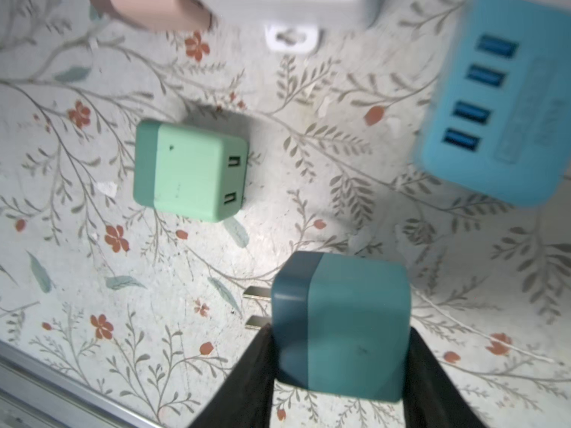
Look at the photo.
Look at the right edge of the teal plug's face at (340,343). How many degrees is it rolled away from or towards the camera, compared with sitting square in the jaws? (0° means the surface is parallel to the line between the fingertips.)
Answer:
Towards by 9 degrees.
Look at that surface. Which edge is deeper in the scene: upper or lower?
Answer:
Lower.
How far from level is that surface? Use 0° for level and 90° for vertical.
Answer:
4 degrees.
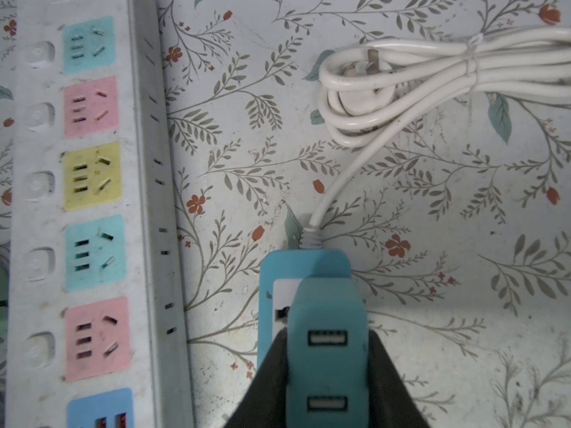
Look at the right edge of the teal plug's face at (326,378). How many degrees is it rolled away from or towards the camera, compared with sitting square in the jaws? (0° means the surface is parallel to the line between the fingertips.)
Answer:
0 degrees.
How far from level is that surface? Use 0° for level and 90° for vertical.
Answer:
6 degrees.
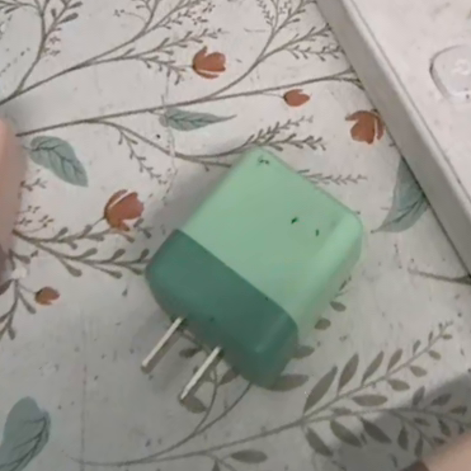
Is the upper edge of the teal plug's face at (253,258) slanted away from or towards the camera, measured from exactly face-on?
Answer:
Away.
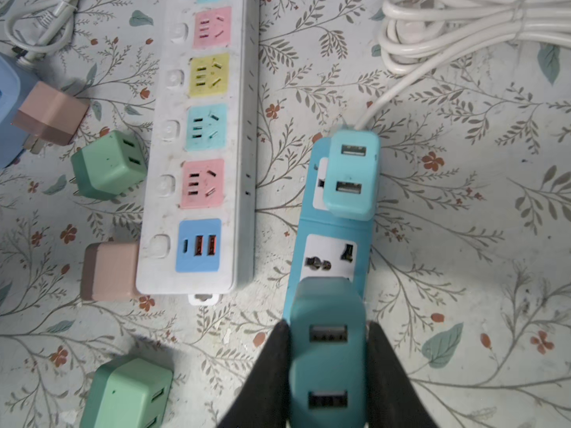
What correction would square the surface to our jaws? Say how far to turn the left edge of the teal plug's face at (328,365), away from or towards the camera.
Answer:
Turn it away from the camera by 3 degrees.
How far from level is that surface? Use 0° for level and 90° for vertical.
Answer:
14 degrees.
